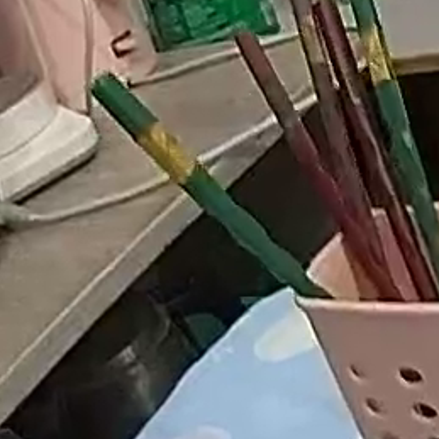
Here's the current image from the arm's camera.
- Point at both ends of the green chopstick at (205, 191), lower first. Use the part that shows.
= (321, 304) and (95, 75)
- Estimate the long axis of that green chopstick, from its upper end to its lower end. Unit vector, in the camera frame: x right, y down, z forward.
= [0.67, 0.63, 0.39]
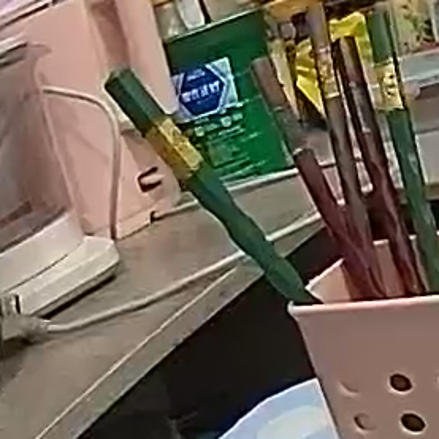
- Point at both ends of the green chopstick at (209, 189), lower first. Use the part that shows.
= (309, 308) and (112, 70)
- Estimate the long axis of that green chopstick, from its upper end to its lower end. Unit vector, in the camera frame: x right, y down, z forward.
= [0.65, 0.72, 0.25]
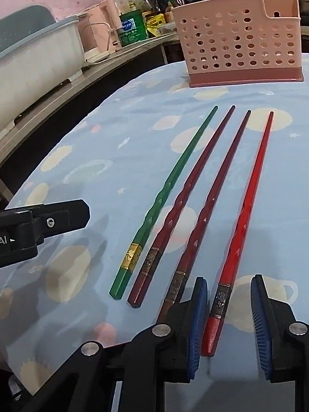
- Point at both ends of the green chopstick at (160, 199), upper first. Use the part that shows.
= (217, 106) and (113, 298)
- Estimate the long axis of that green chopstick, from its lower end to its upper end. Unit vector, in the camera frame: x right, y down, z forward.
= [0.41, -0.75, 0.52]
